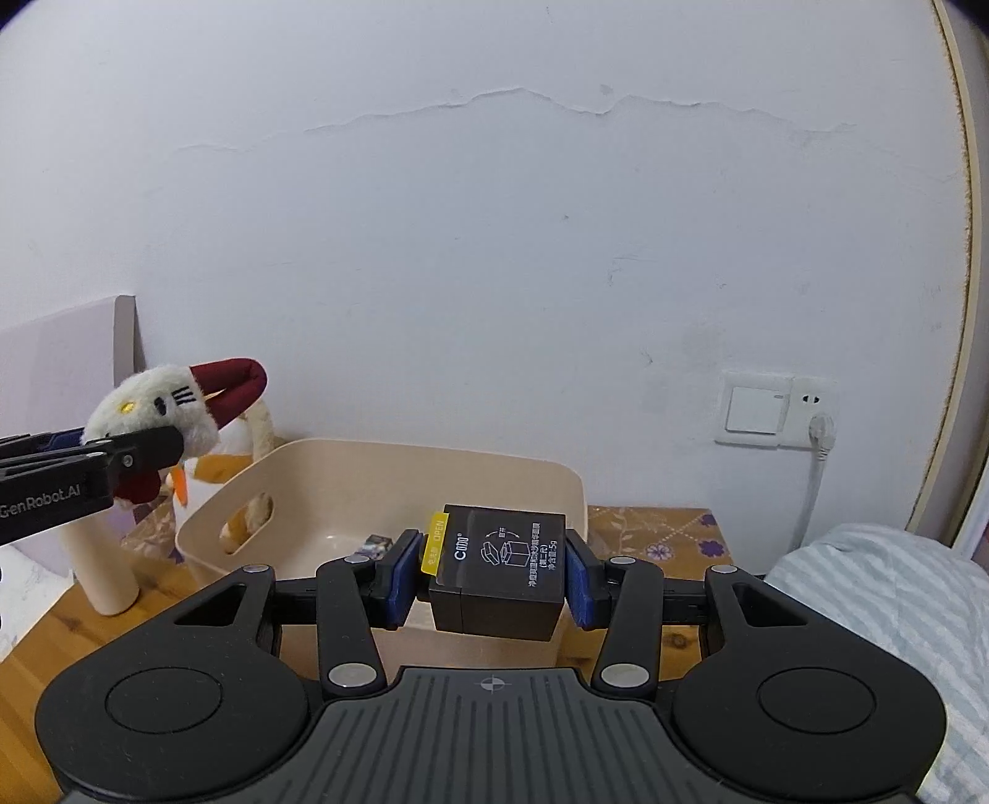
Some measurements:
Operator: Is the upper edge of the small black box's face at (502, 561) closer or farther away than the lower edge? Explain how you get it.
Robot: Normal (right, down, forward): x=0.03, y=-0.77, z=-0.64
Result: Farther away.
